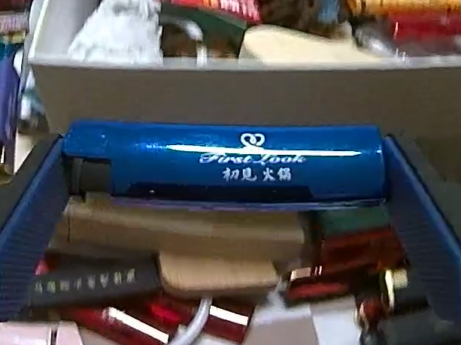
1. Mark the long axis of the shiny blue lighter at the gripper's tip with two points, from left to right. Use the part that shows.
(61,156) and (386,165)
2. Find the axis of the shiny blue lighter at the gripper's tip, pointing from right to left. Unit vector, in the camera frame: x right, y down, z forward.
[-1.00, -0.02, -0.04]
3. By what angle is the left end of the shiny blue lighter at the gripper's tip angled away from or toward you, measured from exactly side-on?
1 degree toward
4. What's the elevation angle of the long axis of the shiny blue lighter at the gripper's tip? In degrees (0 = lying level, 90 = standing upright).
3 degrees
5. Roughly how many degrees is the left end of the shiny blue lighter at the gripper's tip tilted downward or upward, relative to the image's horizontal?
2 degrees up
